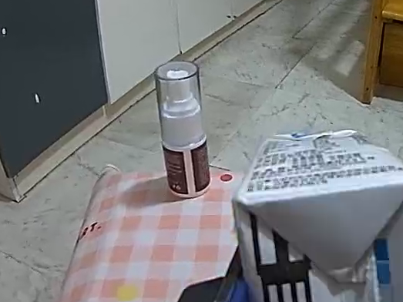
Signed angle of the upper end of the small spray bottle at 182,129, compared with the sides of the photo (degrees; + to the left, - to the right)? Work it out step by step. Ends: upper 177,60; lower 190,198
Result: 5
